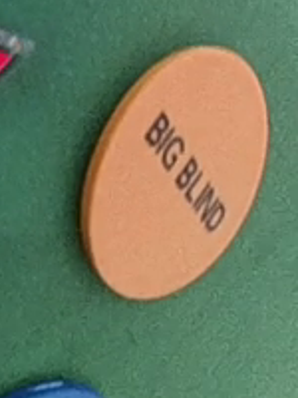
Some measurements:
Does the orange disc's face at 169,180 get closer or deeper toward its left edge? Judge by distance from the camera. closer
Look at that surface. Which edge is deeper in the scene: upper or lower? lower
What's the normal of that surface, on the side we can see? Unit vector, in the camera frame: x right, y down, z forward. [0.68, 0.32, -0.66]
